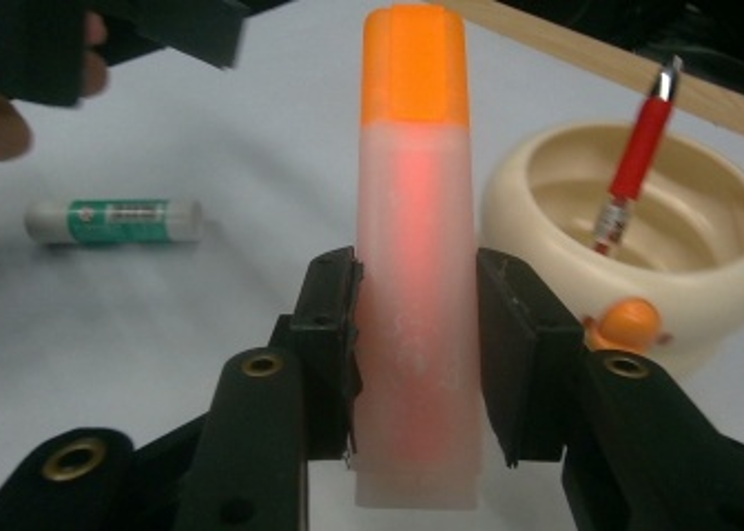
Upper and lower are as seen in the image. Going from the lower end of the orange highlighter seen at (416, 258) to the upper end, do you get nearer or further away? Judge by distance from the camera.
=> Further away.
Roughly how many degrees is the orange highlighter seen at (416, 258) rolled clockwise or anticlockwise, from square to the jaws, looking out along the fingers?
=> 0°.
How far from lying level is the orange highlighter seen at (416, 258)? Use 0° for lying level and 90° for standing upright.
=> 29°.
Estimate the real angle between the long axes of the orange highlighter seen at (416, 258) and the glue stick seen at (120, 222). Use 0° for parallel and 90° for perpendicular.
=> 89°.
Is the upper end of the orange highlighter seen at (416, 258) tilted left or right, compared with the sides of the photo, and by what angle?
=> 1° left.
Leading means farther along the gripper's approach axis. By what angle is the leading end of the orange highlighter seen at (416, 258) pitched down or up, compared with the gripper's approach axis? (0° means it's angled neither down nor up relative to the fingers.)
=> 61° up.
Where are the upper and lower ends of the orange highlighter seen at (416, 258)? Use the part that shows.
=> (413, 4) and (418, 508)
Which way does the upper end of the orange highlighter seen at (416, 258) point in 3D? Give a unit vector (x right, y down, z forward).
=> x=0.01, y=-0.98, z=0.19
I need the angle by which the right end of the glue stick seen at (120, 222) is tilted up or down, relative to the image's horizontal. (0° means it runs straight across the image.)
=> 1° up.
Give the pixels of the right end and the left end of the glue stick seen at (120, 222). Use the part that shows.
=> (202, 221) and (26, 223)
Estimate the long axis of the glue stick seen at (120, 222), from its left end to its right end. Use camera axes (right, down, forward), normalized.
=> x=1.00, y=-0.01, z=0.00
